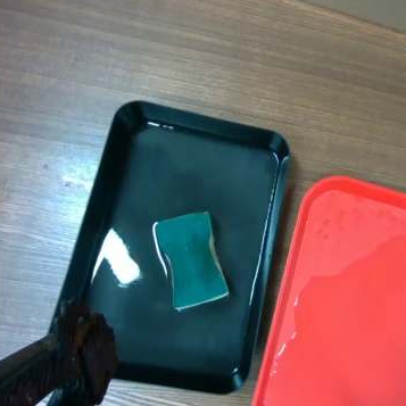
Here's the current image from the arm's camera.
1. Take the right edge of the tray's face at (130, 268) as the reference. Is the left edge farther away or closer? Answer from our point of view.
farther away
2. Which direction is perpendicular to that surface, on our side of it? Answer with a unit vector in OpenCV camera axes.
(-0.07, -0.19, -0.98)
